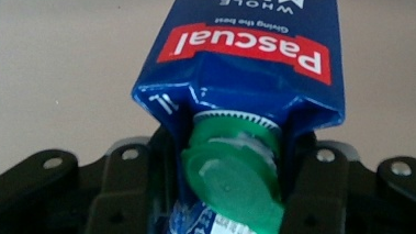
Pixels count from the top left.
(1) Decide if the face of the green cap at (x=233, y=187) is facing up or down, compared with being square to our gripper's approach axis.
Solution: Down
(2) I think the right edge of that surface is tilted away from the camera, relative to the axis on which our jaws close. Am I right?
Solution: No
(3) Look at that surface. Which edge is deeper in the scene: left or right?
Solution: The left edge
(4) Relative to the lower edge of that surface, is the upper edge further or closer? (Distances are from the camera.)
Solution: Closer
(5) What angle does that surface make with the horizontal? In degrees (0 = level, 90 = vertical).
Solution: 10°
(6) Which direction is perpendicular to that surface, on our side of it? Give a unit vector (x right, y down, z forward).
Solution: x=-0.31, y=0.63, z=-0.71
